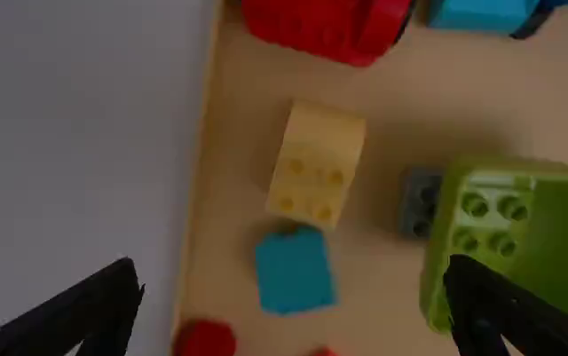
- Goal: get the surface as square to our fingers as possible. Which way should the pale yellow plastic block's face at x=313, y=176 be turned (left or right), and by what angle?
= turn it 2° right
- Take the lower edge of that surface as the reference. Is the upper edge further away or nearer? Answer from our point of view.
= nearer
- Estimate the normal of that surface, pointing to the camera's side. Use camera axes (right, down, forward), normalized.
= (-0.06, 0.22, -0.97)
